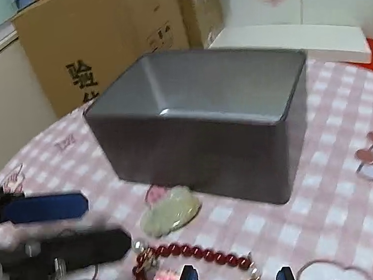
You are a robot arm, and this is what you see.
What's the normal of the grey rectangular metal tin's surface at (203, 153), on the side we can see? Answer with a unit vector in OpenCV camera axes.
[-0.39, 0.65, -0.66]
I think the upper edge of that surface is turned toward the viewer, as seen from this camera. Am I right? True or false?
true
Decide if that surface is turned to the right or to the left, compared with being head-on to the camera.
left
